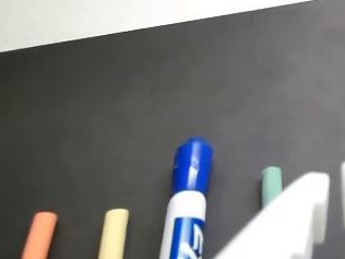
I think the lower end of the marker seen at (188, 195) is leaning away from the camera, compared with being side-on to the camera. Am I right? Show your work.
Ends: lower (181, 258); upper (196, 138)
Axis, upper to lower (right, down, forward): (-0.10, 0.85, -0.52)
Result: no

